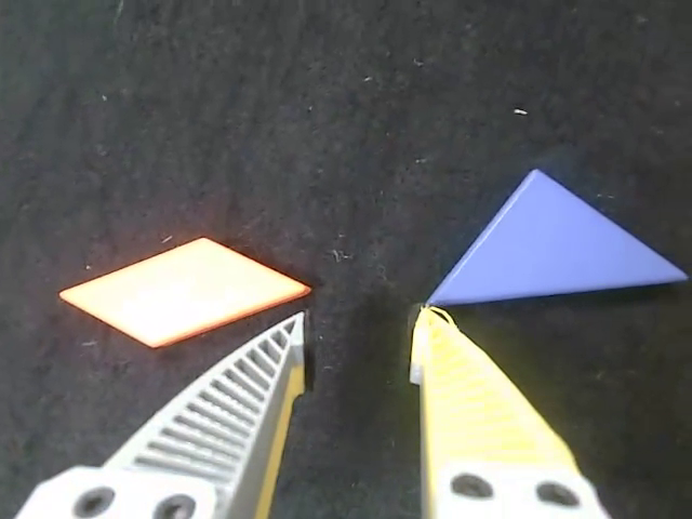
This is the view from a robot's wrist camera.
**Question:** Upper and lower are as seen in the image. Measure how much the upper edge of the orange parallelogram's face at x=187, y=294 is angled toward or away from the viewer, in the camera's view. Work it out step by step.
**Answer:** Normal (right, down, forward): [-0.13, -0.10, -0.99]
Result: 2 degrees away

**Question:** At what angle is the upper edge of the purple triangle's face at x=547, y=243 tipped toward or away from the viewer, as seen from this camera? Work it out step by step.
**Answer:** Normal (right, down, forward): [-0.15, -0.08, -0.99]
Result: 6 degrees away

